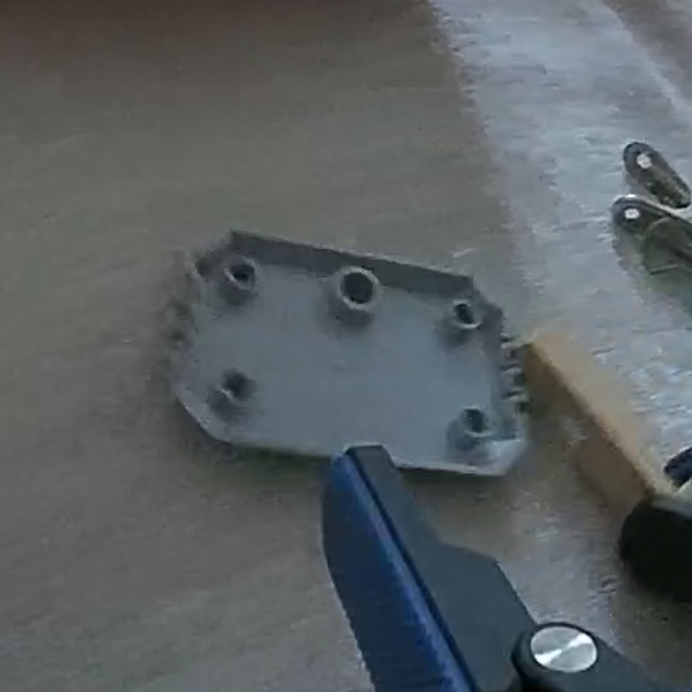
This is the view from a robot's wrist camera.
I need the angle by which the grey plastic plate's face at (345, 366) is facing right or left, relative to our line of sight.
25° right.
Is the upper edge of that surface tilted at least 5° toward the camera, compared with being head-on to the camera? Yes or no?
No.
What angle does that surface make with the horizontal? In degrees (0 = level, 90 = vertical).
4°.
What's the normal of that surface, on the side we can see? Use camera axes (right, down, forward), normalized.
[0.38, -0.42, -0.82]
